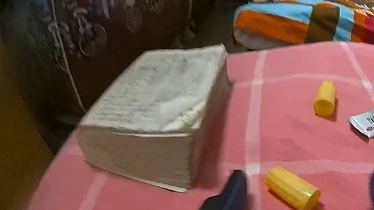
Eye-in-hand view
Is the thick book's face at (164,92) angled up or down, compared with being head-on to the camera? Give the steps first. Normal (right, down, forward): (-0.16, -0.83, -0.53)
Result: up
